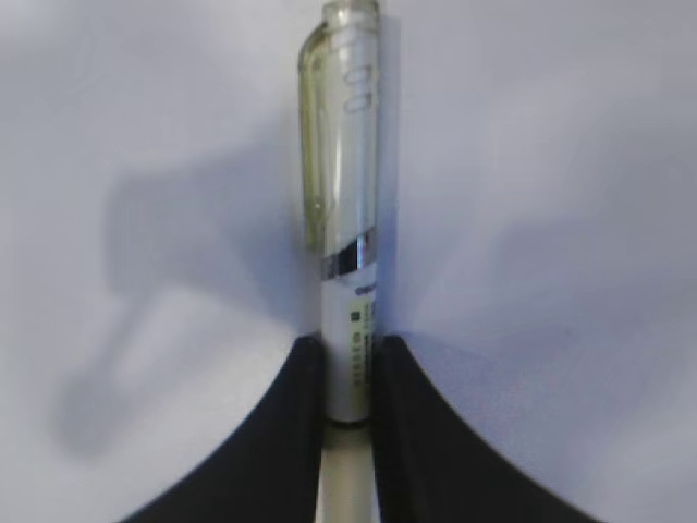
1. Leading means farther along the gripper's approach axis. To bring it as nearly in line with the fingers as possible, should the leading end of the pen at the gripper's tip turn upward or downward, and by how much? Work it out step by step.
Ends: upper x=334, y=0; lower x=351, y=426
Axis, lower to upper (right, down, forward): (-0.04, -0.98, -0.20)
Fingers: (-0.02, -0.45, 0.89)
Result: turn it 75° down
